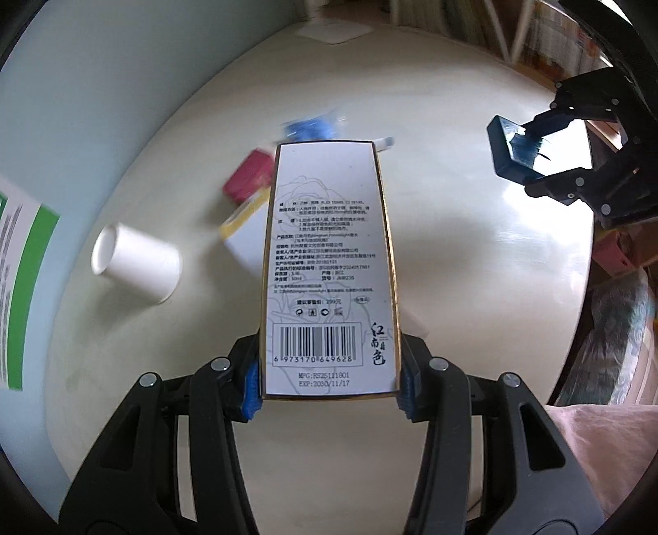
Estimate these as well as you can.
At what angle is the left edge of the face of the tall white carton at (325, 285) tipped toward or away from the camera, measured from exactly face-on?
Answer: away by 2 degrees
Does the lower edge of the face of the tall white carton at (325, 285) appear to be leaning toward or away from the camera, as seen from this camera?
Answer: toward
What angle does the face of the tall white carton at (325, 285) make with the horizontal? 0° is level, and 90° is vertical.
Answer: 12 degrees
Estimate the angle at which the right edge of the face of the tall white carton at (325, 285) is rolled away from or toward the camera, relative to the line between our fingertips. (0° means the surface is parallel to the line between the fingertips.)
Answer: toward by 2 degrees
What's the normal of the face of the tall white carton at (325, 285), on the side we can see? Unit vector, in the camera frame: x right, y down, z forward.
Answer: x=-0.03, y=-0.29, z=-0.96
